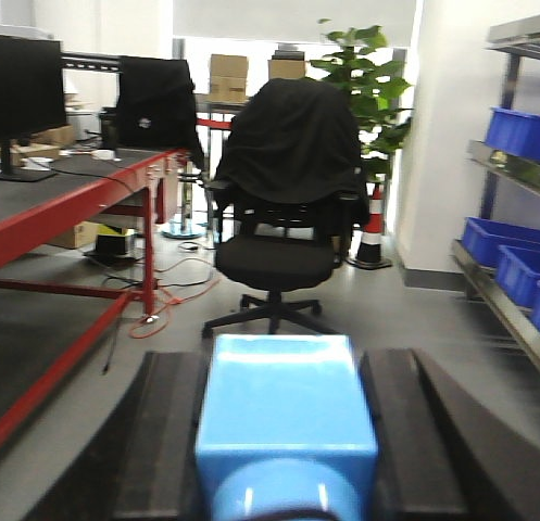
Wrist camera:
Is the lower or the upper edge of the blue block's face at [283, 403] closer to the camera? lower
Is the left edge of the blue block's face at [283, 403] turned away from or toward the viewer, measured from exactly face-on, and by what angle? 2° toward
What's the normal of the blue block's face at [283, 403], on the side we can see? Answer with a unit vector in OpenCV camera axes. (0.01, -0.91, -0.41)
